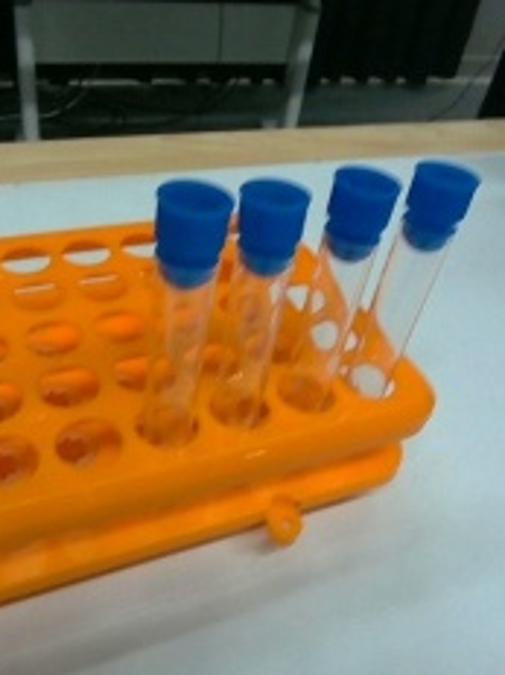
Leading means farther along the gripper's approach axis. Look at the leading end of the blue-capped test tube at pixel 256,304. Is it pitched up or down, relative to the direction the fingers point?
down
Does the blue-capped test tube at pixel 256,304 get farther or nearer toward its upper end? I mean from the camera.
nearer
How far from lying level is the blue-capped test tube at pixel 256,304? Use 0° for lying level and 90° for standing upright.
89 deg
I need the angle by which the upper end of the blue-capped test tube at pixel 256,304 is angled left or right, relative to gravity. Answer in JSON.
{"direction": "left", "degrees": 1}
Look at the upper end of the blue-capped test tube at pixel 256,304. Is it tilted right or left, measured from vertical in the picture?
right
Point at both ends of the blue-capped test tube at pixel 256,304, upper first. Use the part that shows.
280,180 and 233,426
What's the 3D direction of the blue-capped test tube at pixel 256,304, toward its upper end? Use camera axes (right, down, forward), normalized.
x=0.15, y=-0.74, z=-0.65
